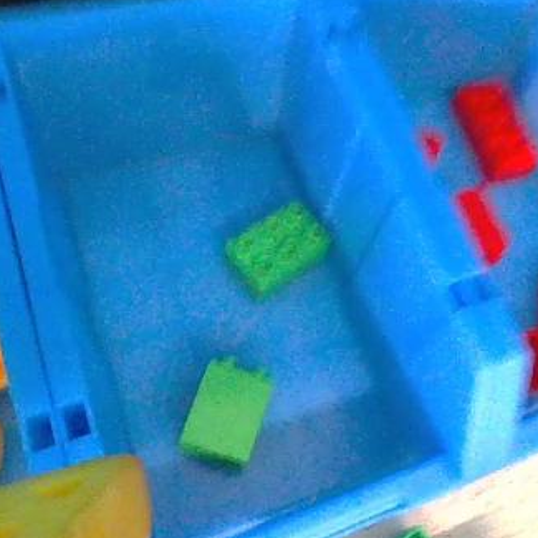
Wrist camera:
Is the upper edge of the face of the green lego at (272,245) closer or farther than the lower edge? farther
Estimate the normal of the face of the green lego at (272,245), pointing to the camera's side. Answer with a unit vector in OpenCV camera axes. [0.08, -0.44, -0.90]
